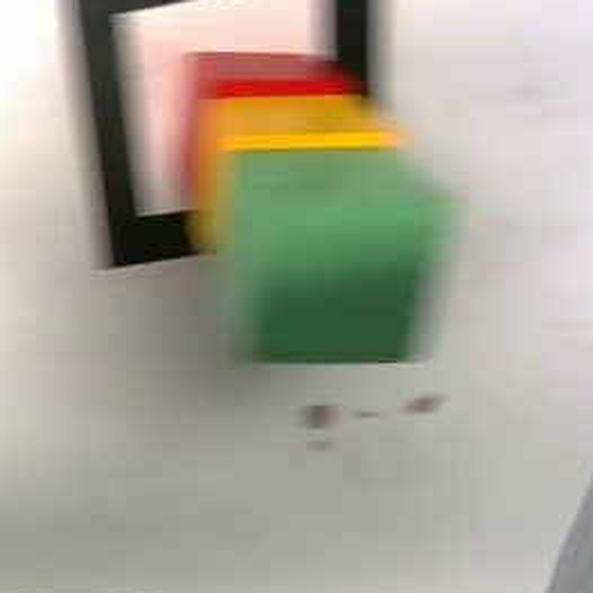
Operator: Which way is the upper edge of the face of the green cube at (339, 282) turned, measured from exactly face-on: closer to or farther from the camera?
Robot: Closer
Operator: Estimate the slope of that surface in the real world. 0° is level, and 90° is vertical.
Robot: 0 degrees
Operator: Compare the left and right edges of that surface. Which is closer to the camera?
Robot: Left
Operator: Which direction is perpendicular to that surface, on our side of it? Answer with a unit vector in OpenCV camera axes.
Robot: x=0.25, y=0.43, z=-0.87
